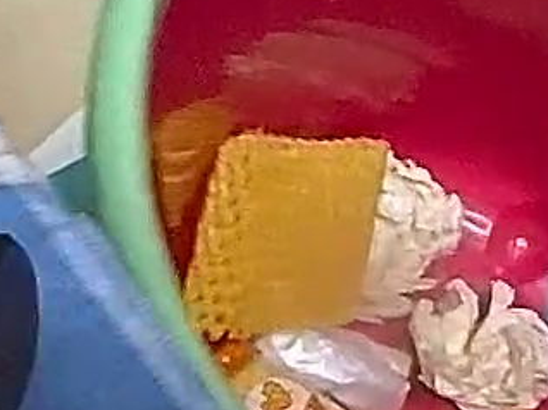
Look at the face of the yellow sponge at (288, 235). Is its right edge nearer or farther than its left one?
farther

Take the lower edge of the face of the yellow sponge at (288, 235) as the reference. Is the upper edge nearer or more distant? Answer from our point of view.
nearer

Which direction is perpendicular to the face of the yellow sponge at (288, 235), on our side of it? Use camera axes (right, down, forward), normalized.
x=0.59, y=0.35, z=-0.72

